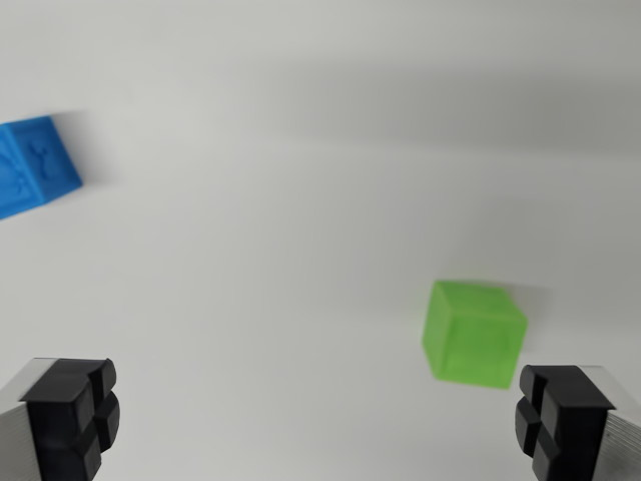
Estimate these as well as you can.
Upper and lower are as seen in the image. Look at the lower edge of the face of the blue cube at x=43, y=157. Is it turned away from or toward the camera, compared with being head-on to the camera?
toward
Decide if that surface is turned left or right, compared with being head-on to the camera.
right
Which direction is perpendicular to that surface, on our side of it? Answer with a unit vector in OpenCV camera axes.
x=0.93, y=-0.33, z=-0.16
